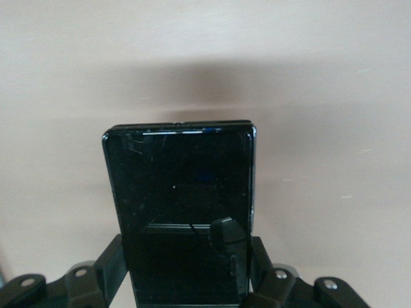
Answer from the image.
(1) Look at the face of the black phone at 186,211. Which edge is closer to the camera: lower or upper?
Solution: Upper
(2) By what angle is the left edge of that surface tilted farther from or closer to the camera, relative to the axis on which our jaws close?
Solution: Farther by 4°
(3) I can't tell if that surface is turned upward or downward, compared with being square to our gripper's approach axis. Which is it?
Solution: Down
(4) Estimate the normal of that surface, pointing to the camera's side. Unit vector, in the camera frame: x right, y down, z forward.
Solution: (-0.06, 0.32, -0.94)
